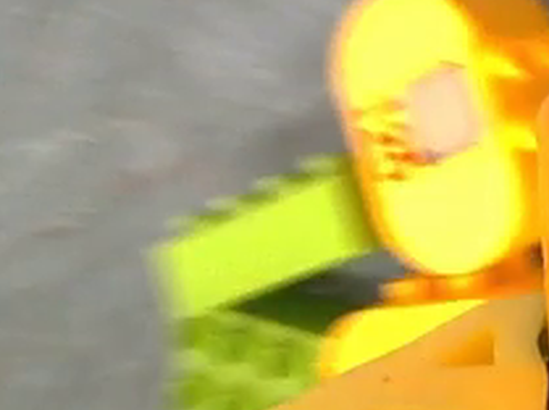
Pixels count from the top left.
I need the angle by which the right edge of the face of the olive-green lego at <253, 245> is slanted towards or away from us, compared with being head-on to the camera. Towards us by 52 degrees.
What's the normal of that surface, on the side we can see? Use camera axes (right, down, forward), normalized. x=-0.76, y=0.15, z=-0.63
